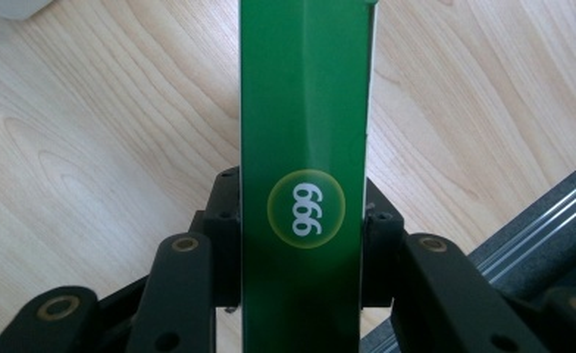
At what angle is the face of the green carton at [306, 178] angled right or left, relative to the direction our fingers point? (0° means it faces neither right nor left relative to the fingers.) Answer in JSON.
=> {"direction": "left", "degrees": 3}
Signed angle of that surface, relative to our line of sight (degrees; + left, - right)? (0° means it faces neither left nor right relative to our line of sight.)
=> -5
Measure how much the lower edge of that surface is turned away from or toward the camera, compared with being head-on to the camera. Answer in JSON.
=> {"direction": "away", "degrees": 8}
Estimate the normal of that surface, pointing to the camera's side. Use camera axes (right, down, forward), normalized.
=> [0.03, 0.13, -0.99]
